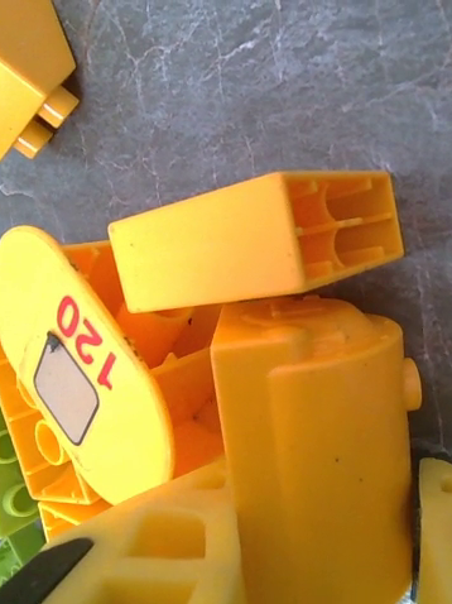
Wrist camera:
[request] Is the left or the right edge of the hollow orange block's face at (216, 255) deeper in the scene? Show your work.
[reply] Normal (right, down, forward): x=-0.68, y=0.21, z=-0.70
Result: left
